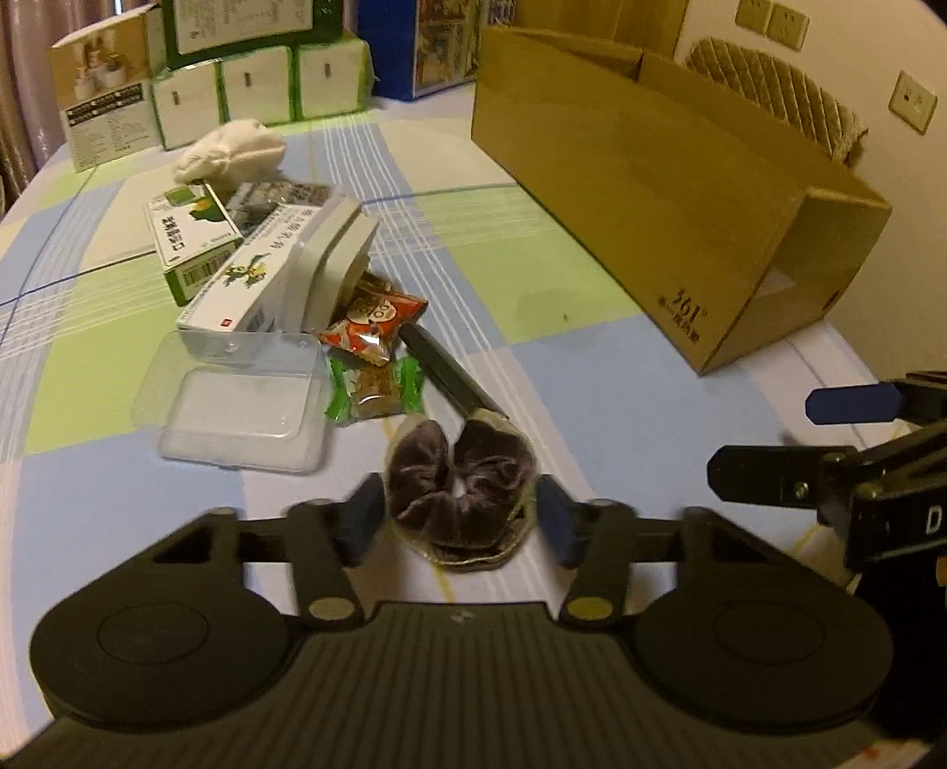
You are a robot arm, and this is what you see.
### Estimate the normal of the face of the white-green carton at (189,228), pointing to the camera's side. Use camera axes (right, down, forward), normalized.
[0.15, -0.58, -0.80]

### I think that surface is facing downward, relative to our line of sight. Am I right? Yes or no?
no

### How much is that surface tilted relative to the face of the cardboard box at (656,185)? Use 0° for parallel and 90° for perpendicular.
87°

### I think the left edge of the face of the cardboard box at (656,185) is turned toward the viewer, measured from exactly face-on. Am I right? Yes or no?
no

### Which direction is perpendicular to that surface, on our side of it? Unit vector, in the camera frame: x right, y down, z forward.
[-0.91, 0.29, -0.31]

